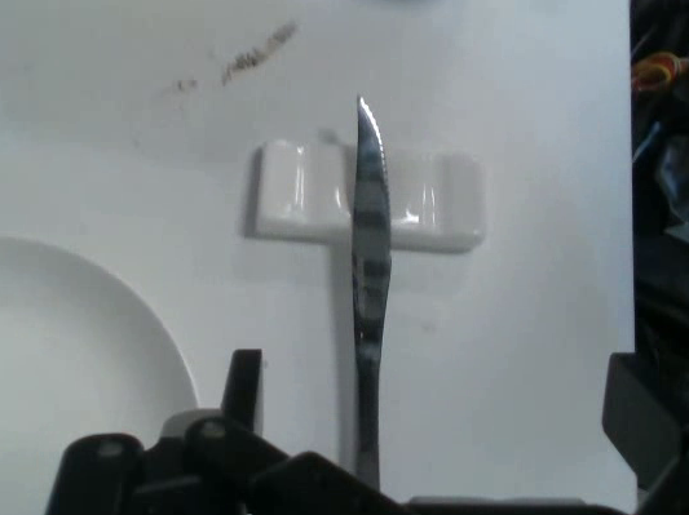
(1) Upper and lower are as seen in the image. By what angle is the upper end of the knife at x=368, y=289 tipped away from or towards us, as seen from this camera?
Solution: 0°.
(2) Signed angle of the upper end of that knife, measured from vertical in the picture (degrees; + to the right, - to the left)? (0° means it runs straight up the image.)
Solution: 0
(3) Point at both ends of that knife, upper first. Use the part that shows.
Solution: x=370, y=97 and x=367, y=488
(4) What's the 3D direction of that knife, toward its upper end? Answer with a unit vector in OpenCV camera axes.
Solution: x=0.01, y=-1.00, z=0.05
